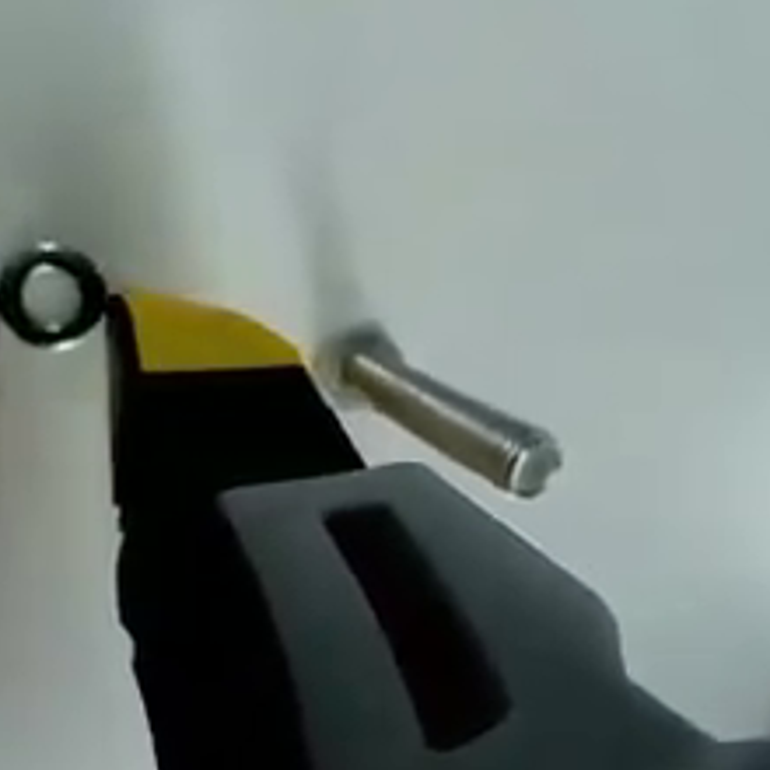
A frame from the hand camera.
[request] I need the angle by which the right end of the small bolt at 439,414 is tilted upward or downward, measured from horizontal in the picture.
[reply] Downward by 32 degrees
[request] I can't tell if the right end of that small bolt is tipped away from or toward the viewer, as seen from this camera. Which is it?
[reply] Toward the viewer
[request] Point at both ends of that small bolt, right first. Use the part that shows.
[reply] 547,480 and 330,343
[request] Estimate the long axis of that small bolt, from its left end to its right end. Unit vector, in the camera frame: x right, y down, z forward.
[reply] [0.45, 0.32, -0.83]
